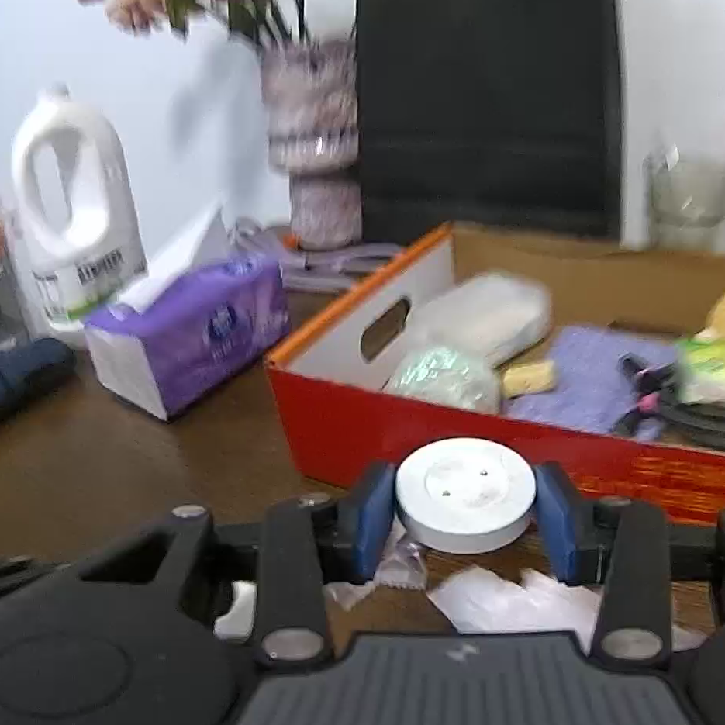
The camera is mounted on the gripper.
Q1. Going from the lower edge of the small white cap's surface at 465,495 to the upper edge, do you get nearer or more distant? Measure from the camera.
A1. More distant

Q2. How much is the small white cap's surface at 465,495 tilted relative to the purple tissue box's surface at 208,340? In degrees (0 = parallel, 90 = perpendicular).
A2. 84°

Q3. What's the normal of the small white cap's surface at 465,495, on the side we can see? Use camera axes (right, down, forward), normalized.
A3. x=-0.12, y=-0.81, z=-0.57

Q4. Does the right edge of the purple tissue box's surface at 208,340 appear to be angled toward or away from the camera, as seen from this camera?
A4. Away

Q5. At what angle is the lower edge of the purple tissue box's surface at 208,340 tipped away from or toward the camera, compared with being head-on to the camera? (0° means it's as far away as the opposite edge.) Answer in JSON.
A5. {"direction": "away", "degrees": 11}

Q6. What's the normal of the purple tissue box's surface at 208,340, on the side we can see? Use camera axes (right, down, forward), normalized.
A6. x=0.79, y=0.17, z=-0.59

